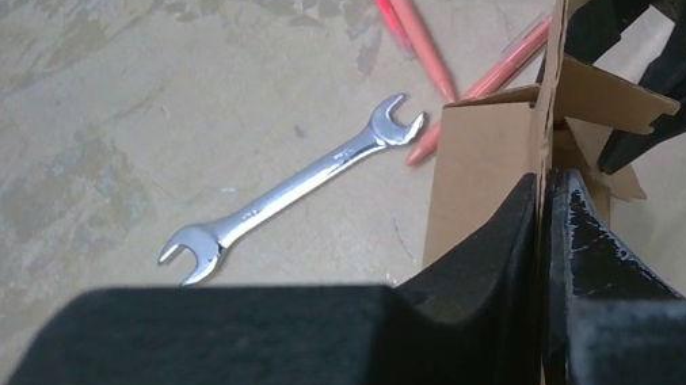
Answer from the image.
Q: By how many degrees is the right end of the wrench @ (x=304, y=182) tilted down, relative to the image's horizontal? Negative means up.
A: -33
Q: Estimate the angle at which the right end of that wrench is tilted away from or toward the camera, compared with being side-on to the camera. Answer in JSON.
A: {"direction": "toward", "degrees": 17}
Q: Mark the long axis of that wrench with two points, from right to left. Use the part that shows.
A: (x=419, y=108) and (x=165, y=271)
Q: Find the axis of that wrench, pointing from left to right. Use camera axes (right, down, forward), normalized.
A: (0.81, -0.54, -0.25)
